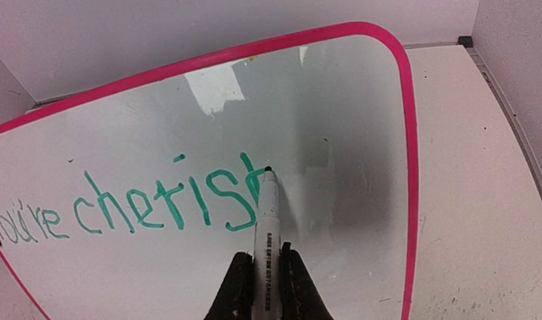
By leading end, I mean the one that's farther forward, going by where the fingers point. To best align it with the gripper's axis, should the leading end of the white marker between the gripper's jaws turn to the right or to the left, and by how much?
turn it to the left by 2°
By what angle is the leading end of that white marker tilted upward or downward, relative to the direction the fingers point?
downward by 8°
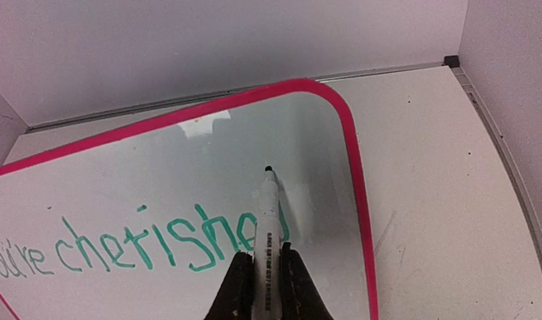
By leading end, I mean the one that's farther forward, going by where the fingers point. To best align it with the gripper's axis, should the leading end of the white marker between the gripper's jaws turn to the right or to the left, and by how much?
turn it to the left by 1°
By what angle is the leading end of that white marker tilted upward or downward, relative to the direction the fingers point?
downward by 2°
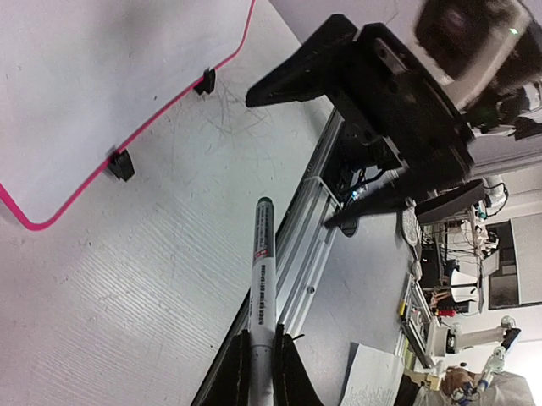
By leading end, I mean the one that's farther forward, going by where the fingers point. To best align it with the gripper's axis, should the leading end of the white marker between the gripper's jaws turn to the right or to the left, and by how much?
turn it to the left by 2°
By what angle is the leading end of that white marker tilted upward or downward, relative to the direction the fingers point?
upward by 7°
